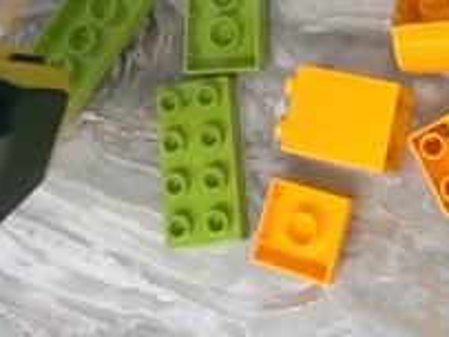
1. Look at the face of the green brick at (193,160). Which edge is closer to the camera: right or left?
right
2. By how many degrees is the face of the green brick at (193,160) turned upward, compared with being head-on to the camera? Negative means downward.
1
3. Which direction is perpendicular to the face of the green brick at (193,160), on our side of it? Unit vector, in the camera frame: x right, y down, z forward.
x=-0.38, y=-0.01, z=-0.93
